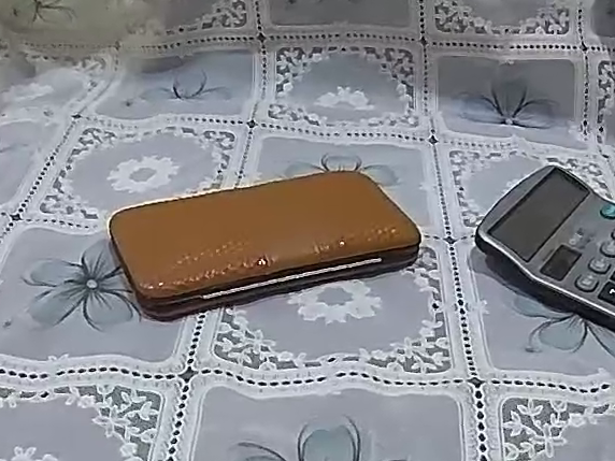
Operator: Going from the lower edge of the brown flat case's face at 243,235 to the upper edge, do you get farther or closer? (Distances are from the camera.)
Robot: farther
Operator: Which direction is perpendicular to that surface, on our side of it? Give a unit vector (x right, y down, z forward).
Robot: (0.06, -0.82, -0.56)
